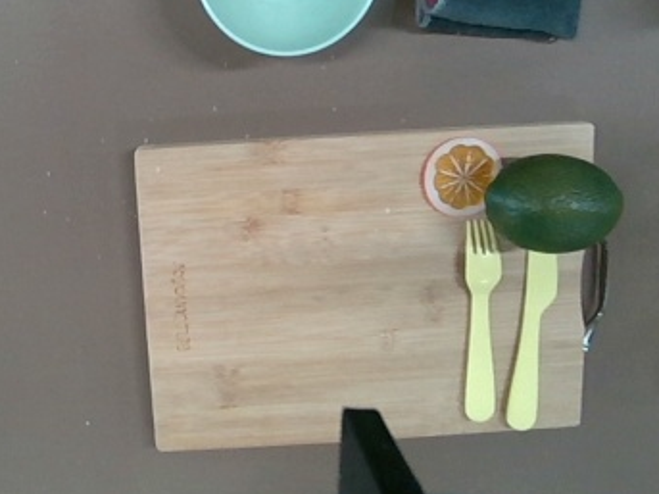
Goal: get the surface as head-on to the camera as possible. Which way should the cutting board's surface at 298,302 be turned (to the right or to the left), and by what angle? Turn it left by 9 deg
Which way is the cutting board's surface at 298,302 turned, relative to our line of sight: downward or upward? Down
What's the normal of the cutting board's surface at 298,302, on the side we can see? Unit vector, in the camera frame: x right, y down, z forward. (0.19, 0.30, -0.93)
